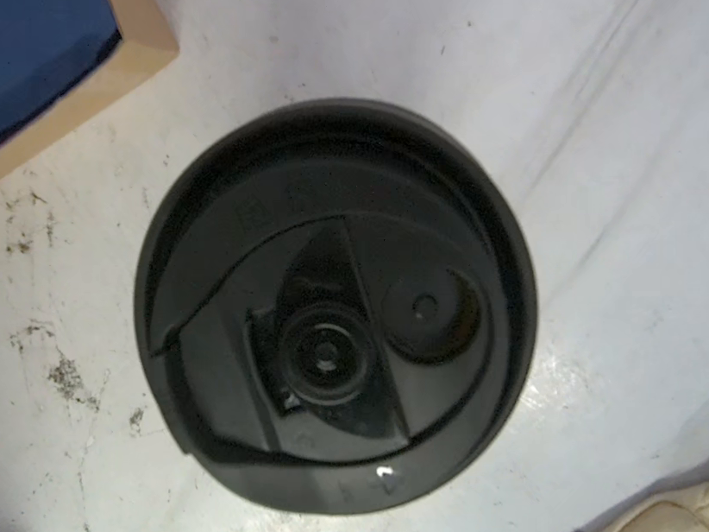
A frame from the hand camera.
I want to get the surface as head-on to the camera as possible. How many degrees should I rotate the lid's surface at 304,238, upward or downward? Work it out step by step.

Normal (right, down, forward): [0.03, 0.24, -0.97]
Result: Turn it 11° up.

